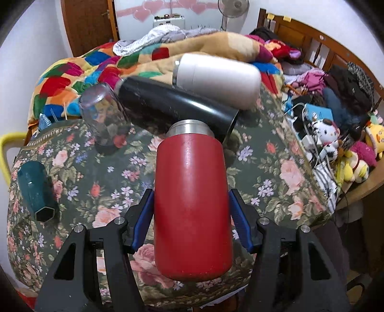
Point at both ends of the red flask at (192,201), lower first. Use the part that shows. (198,281) and (186,120)
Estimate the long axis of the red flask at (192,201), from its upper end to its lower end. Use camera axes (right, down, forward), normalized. x=0.07, y=0.88, z=-0.47
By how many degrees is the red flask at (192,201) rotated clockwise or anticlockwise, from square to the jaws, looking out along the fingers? Anticlockwise by 5 degrees.
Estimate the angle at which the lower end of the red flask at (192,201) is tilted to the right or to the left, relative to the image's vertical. To the right by 4 degrees.
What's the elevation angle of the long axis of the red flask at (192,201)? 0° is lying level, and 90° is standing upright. 1 degree.
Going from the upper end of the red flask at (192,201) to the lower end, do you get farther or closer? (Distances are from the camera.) Closer.
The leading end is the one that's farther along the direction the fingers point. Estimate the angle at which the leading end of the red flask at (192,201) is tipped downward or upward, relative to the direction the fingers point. Upward by 46 degrees.
